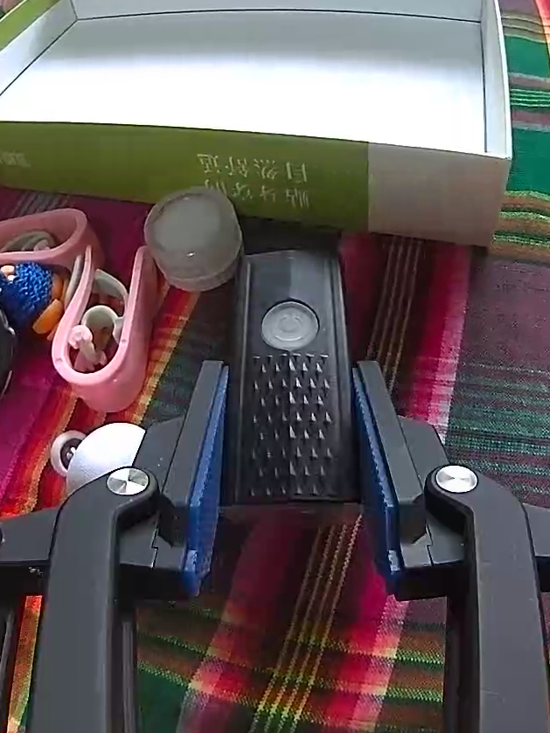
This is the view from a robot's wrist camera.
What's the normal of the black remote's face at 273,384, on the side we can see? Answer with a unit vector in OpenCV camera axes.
x=-0.11, y=-0.45, z=-0.89
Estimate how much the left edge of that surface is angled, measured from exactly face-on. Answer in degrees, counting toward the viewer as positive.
-7
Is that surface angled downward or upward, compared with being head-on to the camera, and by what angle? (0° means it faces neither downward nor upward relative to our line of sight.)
Upward by 25°.
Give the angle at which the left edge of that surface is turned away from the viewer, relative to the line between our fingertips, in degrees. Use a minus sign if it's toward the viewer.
6
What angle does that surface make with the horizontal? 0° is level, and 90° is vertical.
1°.
